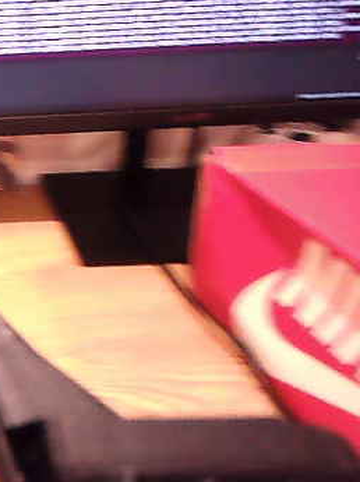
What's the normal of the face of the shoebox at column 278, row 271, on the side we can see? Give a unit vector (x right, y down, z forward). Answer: x=-0.87, y=0.04, z=-0.49
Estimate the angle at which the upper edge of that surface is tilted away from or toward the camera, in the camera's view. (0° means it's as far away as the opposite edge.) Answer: toward by 6 degrees
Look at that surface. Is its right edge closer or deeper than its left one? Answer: closer
